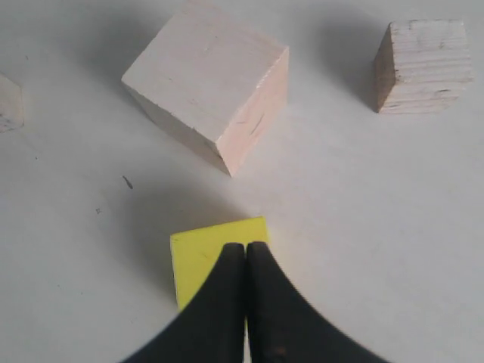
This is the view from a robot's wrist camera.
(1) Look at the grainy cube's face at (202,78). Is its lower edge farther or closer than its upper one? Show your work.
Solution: Normal (right, down, forward): [-0.14, -0.24, -0.96]
Result: Closer
